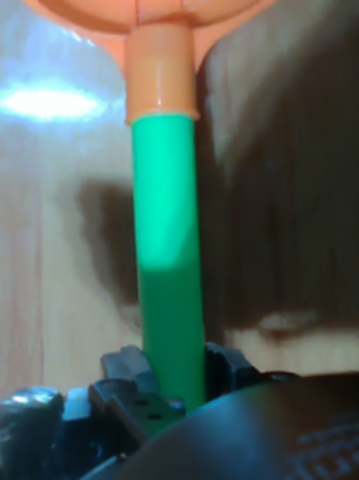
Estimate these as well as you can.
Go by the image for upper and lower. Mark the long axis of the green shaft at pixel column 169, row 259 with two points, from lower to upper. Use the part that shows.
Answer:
column 176, row 409 and column 162, row 114
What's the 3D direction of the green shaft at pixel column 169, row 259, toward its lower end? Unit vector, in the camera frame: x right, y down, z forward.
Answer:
x=0.04, y=0.99, z=-0.10
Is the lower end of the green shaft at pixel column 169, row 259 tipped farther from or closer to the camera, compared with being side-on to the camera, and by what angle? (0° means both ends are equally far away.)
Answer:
4 deg closer.
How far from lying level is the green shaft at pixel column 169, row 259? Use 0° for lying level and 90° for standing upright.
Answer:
24 deg.
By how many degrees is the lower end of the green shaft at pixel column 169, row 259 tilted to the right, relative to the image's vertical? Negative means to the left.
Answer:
3
